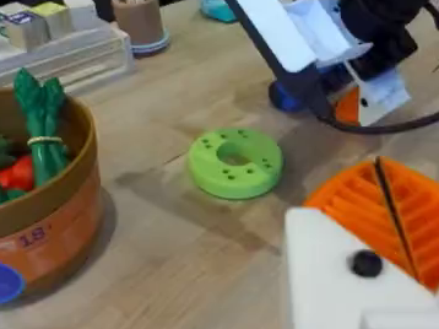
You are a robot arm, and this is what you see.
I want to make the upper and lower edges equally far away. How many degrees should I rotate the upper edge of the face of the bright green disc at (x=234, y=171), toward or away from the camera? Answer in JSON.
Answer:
{"turn": "toward", "degrees": 48}
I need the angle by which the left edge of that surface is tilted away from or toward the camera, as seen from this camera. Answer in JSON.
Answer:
{"direction": "toward", "degrees": 2}
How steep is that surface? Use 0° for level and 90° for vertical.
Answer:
1°
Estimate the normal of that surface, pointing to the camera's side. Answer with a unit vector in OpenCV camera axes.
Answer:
(0.00, -0.75, -0.66)
